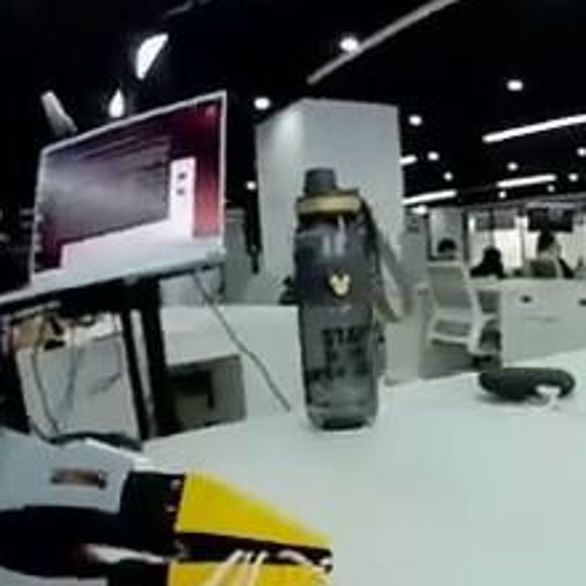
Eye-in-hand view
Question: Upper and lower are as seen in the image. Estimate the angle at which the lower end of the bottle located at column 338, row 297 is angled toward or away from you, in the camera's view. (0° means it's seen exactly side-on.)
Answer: 1° toward

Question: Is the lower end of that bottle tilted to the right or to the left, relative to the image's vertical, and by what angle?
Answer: 3° right

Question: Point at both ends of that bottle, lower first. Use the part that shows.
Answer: column 345, row 428 and column 332, row 167

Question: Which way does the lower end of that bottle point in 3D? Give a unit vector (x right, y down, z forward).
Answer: x=0.06, y=1.00, z=-0.03

